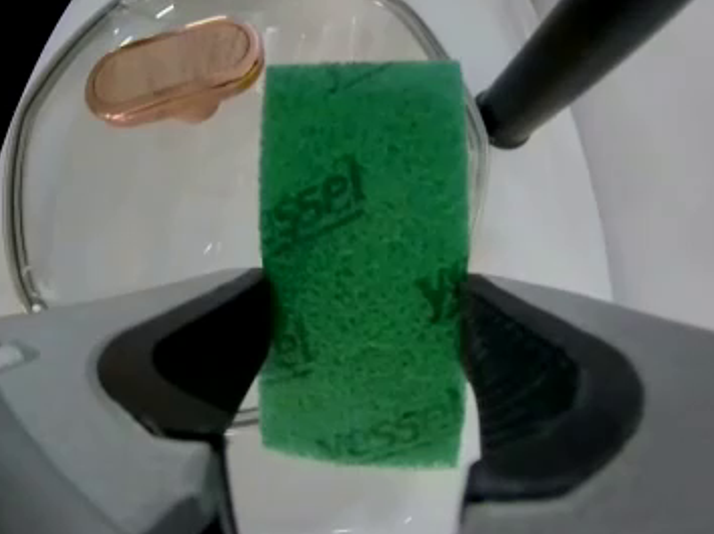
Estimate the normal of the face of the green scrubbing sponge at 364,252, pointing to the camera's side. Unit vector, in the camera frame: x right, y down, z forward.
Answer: [-0.04, 0.24, -0.97]
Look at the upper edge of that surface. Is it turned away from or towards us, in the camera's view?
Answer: Towards us.
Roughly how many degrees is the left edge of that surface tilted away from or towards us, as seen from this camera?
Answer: 1° away from us.
